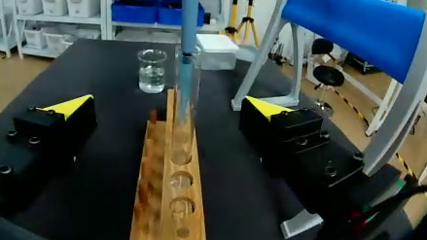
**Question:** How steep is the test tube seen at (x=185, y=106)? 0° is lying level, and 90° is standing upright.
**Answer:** 89 degrees

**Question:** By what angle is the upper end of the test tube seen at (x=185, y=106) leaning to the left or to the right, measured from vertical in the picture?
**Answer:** to the right by 6 degrees

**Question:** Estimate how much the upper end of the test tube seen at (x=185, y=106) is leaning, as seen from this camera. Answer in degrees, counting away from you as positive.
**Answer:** -40

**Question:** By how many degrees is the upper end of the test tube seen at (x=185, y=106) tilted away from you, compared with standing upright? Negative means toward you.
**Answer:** 1

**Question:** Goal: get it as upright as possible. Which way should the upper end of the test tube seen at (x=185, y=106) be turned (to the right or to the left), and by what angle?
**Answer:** turn it to the right by 1 degree

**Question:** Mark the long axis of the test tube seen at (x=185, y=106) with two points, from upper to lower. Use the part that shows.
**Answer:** (x=190, y=47) and (x=178, y=164)

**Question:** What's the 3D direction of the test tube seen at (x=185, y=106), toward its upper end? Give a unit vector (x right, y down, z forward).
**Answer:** x=0.14, y=-0.76, z=-0.63

